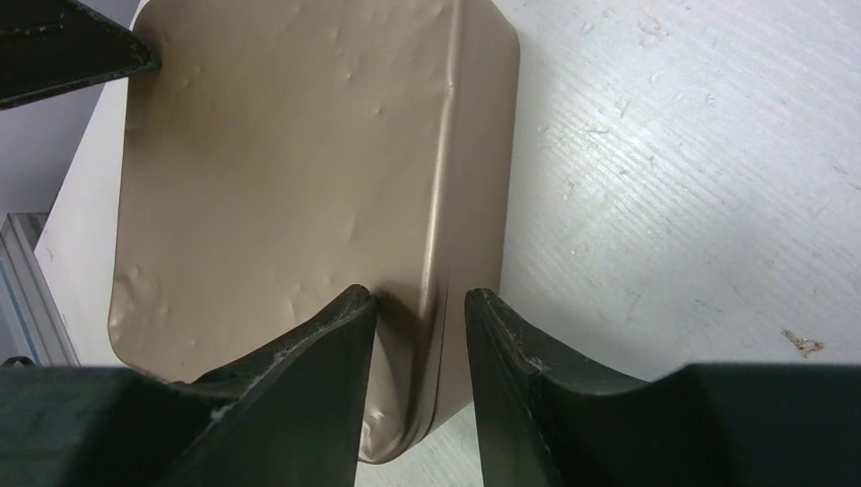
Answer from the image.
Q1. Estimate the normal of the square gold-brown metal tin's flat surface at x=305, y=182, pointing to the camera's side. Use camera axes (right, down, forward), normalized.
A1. [-0.46, -0.04, -0.89]

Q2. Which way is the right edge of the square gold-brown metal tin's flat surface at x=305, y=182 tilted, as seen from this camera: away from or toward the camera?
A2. Toward

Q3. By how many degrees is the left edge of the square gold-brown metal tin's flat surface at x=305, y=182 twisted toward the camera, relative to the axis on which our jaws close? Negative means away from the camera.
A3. -28

